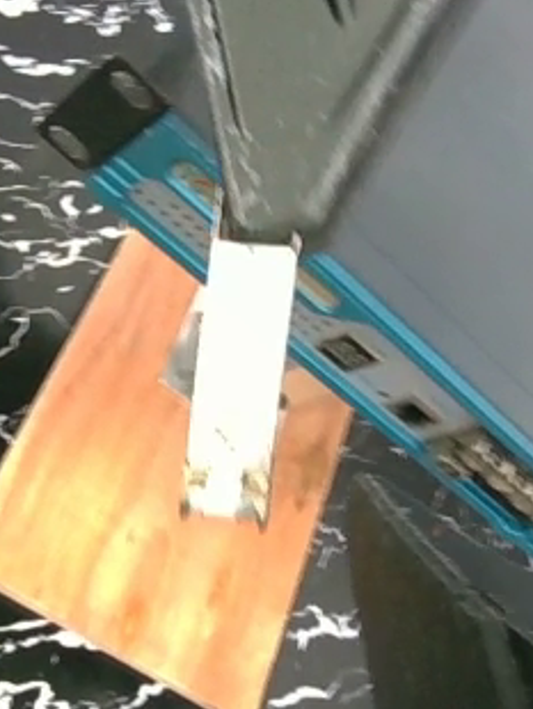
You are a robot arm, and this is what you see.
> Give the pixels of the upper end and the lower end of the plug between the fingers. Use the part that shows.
x=258, y=227 and x=222, y=518
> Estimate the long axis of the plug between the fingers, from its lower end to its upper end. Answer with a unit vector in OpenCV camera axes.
x=0.12, y=-0.99, z=0.02
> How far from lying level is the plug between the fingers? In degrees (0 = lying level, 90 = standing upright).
20 degrees
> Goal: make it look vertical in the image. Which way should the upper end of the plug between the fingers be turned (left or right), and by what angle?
Turn it left by 7 degrees
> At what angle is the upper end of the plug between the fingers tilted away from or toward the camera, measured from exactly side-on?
0 degrees
